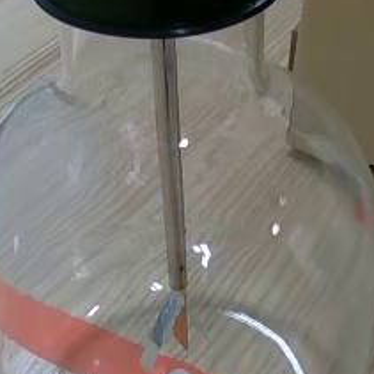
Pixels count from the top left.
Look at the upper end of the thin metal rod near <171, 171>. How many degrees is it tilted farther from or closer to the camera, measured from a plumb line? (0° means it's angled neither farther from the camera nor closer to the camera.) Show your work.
Ends: upper <162, 39>; lower <178, 291>
Axis, lower to upper (right, down, forward): [-0.05, -0.95, -0.30]
Up: [-0.02, -0.81, -0.59]
Result: 18 degrees farther from the camera
